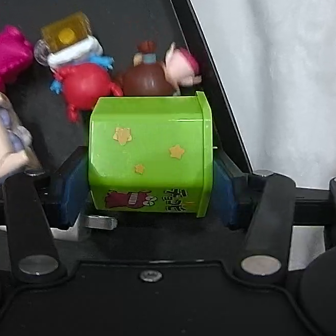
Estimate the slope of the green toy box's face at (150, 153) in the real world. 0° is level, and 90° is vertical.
1°.
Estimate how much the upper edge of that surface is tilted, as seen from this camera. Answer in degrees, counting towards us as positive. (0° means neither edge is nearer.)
-10
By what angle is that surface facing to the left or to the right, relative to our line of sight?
4° to the left.
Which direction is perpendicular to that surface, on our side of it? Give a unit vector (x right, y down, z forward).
x=-0.03, y=-0.13, z=-0.99
